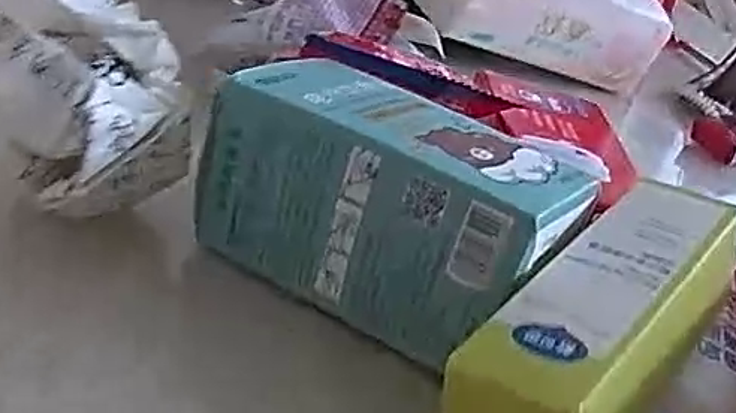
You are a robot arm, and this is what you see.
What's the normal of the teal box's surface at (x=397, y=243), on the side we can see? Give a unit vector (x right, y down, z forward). [-0.38, 0.25, -0.89]
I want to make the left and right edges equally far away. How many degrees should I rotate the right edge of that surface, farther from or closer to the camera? turn it 22° farther from the camera
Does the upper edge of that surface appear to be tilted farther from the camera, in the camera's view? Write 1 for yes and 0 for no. 0
